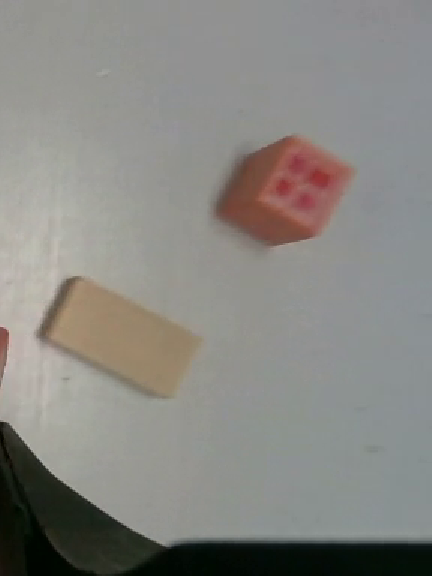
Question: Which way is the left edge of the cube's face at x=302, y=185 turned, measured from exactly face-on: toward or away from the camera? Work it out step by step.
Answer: Normal (right, down, forward): x=0.42, y=-0.04, z=-0.91
Result: toward the camera

